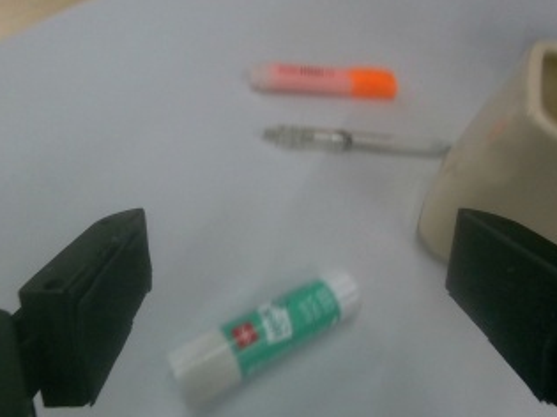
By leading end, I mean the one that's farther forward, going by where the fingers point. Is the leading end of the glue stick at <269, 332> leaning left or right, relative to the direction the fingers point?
Right.
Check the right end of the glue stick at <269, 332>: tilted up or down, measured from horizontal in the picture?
Up.
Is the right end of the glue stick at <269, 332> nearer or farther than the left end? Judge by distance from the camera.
Farther.
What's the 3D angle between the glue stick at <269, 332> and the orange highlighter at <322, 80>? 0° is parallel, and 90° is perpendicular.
24°.
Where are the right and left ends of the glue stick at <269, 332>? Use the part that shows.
<356, 284> and <177, 383>
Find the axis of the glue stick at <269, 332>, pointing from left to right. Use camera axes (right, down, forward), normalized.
[0.86, -0.39, 0.33]
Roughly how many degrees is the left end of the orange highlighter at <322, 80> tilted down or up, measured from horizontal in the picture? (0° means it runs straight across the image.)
Up by 4°.
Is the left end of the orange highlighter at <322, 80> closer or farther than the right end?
Closer.
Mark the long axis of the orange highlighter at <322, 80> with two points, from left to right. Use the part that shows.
<250, 76> and <397, 85>
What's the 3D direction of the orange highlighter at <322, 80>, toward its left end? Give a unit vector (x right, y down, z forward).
[-0.98, 0.00, -0.22]
